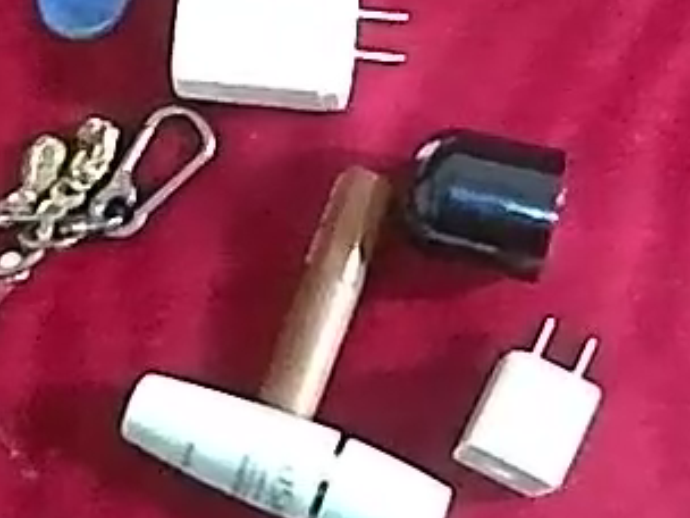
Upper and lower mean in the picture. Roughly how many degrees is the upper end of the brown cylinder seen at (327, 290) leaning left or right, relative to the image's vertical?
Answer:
19 deg right
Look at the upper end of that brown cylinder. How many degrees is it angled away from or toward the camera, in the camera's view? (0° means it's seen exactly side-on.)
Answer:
13 deg away from the camera
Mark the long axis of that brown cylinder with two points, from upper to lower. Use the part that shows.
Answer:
(369, 169) and (284, 411)
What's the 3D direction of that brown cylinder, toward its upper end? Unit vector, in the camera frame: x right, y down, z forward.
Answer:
(0.32, -0.92, 0.24)
